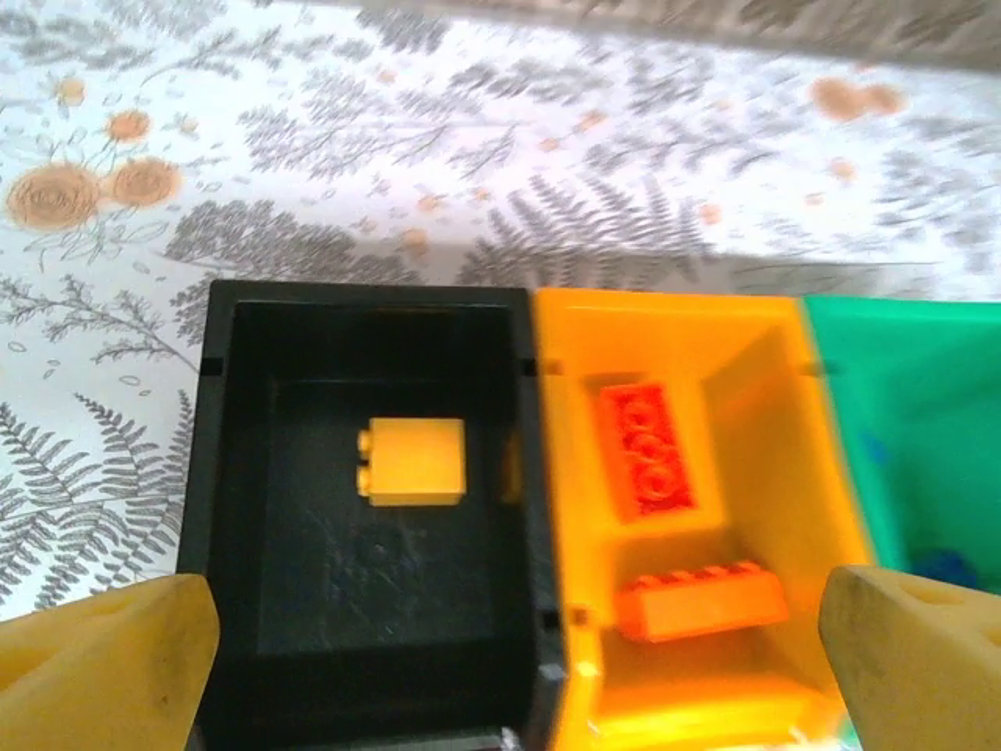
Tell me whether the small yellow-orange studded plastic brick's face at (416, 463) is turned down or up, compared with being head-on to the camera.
up
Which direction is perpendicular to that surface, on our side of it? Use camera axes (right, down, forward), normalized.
(0.16, -0.36, -0.92)
